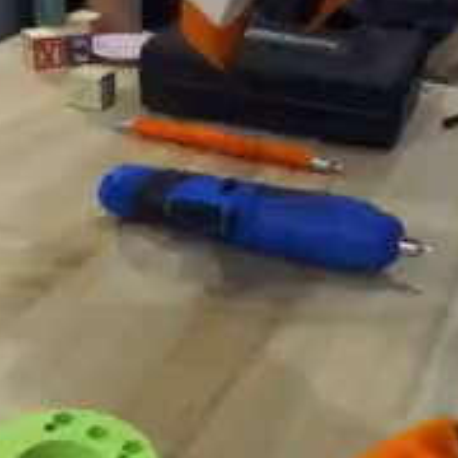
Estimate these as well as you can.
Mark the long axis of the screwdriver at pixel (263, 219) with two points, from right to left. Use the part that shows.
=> (424, 255) and (100, 183)
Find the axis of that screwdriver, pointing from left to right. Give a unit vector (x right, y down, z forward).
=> x=0.91, y=0.20, z=-0.35
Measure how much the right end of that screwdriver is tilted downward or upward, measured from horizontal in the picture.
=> 13 degrees down.
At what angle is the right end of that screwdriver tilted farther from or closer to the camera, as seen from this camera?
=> 19 degrees closer.
